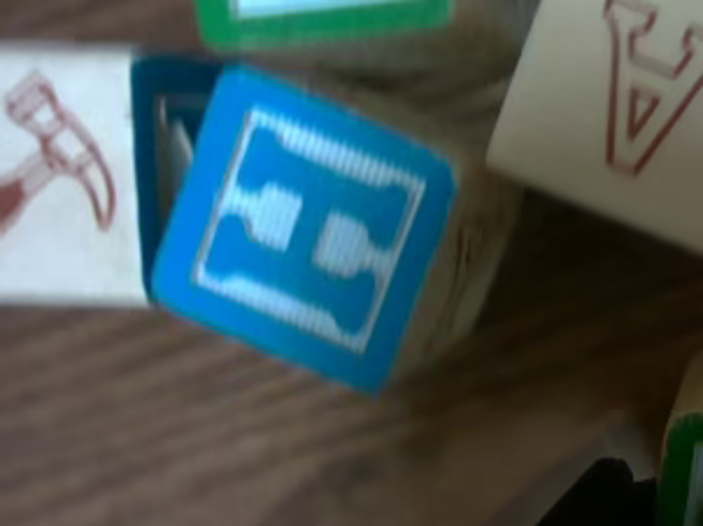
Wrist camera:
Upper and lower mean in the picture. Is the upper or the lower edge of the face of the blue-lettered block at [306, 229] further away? Lower.
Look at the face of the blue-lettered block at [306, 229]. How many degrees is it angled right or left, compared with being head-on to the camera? 30 degrees left.
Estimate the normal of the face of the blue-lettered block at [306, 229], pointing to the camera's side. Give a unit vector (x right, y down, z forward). x=-0.46, y=0.16, z=-0.87
